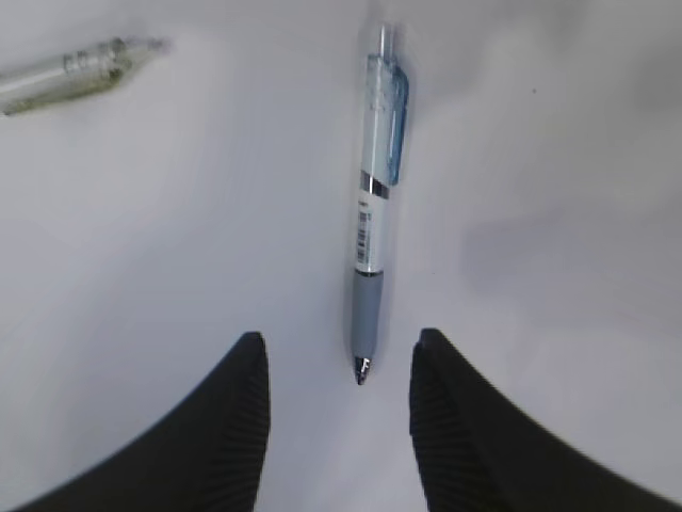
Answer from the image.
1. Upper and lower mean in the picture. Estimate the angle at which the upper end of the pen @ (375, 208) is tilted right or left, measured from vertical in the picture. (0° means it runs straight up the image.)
5 degrees right
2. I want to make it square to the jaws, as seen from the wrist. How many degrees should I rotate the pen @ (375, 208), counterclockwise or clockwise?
Turn it 4 degrees counterclockwise
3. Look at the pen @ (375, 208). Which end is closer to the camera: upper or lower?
Upper
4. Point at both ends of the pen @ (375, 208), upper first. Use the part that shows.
(393, 24) and (358, 384)
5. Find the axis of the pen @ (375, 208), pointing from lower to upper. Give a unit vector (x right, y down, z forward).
[0.07, -0.94, -0.32]
